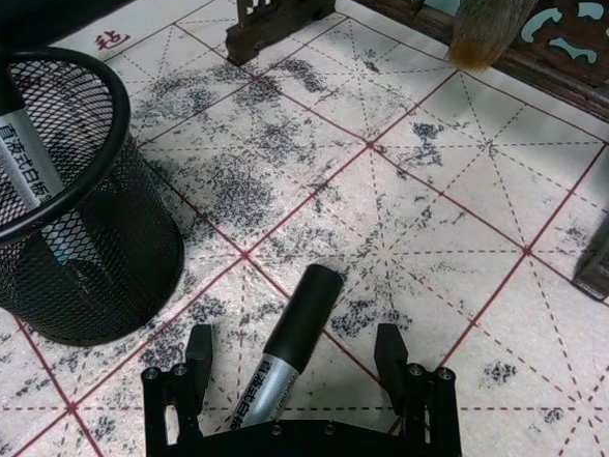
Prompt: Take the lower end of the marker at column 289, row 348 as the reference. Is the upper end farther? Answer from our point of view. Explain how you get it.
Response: Ends: upper column 329, row 269; lower column 244, row 437
Axis, lower to upper (right, down, forward): [0.44, -0.78, 0.44]
Result: Yes.

